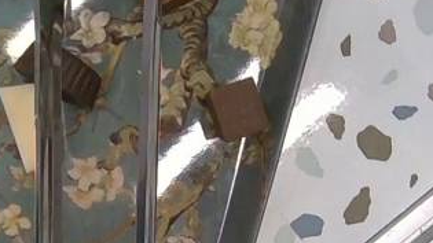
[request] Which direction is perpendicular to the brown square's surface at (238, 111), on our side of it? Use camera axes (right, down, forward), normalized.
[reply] [0.21, -0.03, -0.98]
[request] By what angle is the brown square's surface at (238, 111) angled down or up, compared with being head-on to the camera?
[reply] 3 degrees up
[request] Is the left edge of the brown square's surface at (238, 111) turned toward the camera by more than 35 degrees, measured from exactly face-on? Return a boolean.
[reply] false
